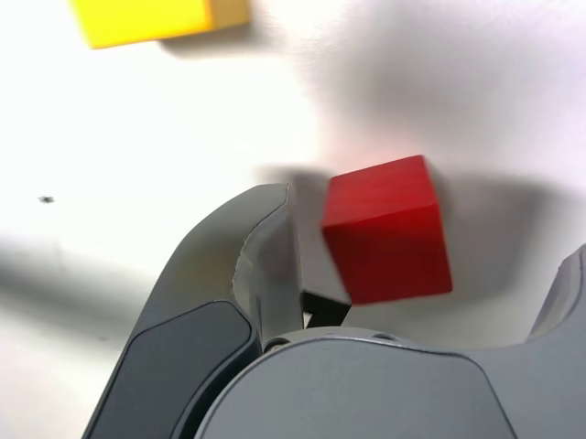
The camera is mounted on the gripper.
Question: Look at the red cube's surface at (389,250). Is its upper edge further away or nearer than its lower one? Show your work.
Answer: Normal (right, down, forward): [-0.14, 0.46, -0.88]
Result: nearer

